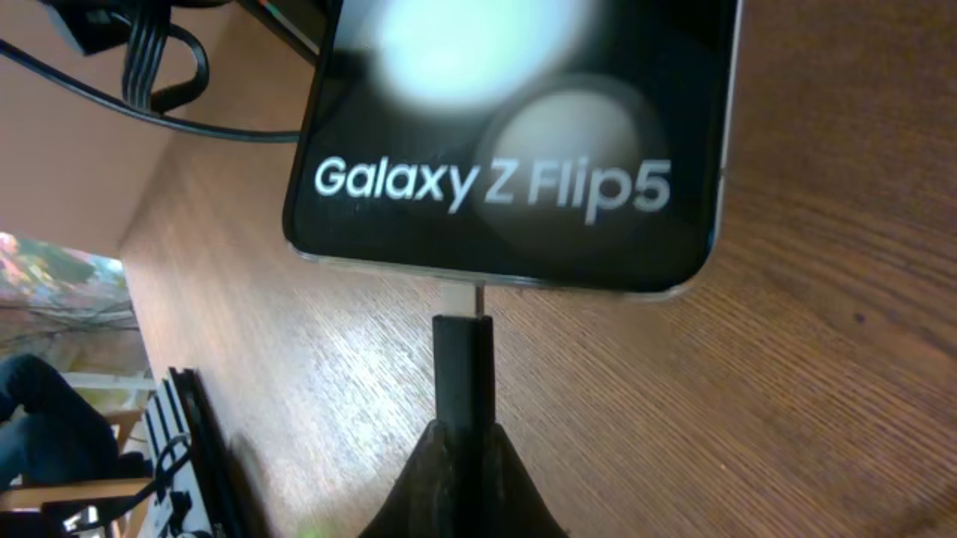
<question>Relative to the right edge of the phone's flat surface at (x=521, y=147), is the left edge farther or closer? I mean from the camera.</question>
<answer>farther</answer>
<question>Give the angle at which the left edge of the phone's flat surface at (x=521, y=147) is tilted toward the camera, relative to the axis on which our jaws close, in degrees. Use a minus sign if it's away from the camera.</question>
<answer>-22</answer>
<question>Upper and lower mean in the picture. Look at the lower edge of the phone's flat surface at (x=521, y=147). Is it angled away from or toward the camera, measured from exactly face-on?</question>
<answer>toward the camera</answer>
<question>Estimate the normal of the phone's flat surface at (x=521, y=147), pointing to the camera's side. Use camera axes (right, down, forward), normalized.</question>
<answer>(-0.37, -0.16, -0.92)</answer>
